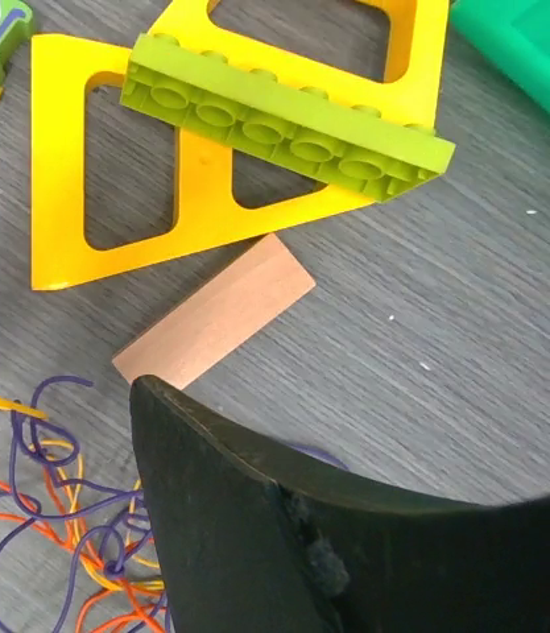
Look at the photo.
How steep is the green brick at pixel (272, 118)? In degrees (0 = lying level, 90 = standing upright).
0 deg
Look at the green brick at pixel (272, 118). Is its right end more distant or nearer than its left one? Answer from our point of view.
more distant
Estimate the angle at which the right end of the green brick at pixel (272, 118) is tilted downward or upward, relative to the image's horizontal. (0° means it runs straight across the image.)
21 deg downward
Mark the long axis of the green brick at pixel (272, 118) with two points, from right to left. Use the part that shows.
(436, 182) and (128, 63)
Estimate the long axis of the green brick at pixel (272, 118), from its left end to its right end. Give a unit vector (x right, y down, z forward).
x=0.86, y=0.41, z=0.30
